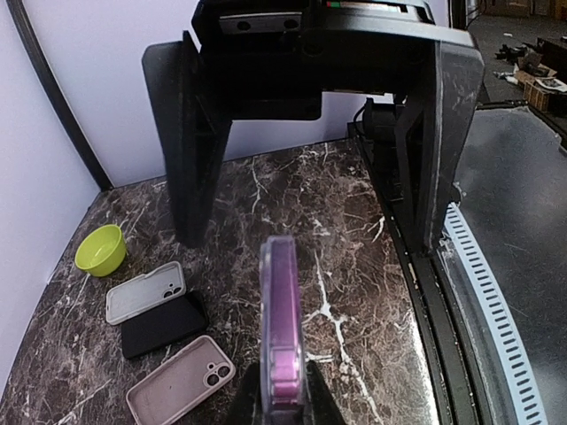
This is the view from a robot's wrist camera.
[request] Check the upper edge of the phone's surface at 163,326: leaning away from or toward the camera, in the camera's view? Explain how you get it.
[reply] Normal (right, down, forward): [-0.22, -0.72, -0.65]
Result: Away.
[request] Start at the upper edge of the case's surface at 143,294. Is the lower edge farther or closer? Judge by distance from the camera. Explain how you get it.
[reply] Normal (right, down, forward): [-0.20, -0.73, -0.65]
Result: Closer.
